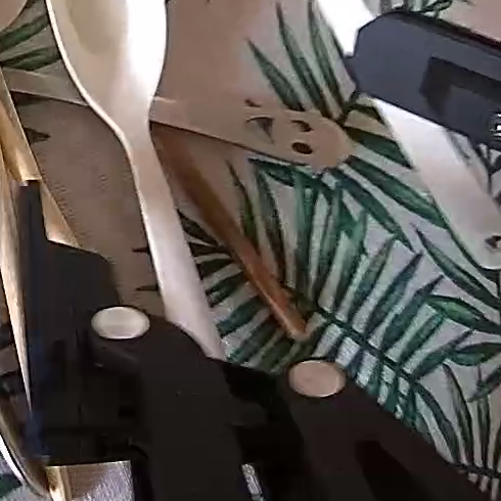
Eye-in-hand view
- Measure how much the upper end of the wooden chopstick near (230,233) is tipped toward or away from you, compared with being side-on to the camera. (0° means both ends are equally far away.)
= toward me by 1 degree
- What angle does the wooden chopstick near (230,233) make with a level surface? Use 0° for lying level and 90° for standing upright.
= 1 degree
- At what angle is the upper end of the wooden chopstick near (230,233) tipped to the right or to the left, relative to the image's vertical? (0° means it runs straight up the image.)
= to the left by 36 degrees
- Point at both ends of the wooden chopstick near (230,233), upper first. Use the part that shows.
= (153,129) and (304,338)
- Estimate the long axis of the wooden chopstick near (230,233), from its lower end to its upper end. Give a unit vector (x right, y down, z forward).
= x=-0.59, y=-0.80, z=-0.06
